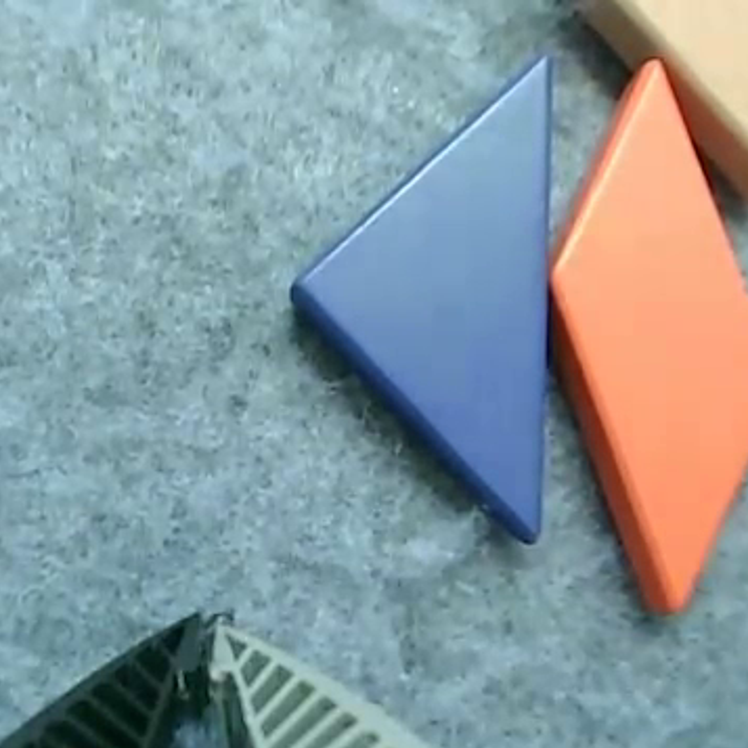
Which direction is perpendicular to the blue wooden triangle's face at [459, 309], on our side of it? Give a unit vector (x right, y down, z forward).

[0.18, -0.13, -0.98]

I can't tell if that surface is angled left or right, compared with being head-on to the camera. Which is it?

Right.

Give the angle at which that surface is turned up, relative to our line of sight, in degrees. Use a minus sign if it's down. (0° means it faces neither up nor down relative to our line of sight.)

11

